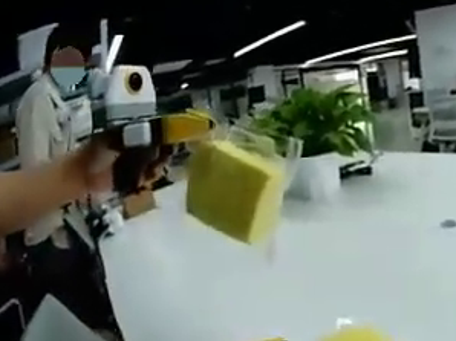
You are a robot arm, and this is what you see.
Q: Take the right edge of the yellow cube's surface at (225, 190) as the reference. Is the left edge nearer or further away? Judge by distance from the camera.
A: Further away
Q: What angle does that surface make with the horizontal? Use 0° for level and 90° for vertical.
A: 73 degrees
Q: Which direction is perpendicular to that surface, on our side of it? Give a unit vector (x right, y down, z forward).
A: x=-0.57, y=-0.03, z=-0.82
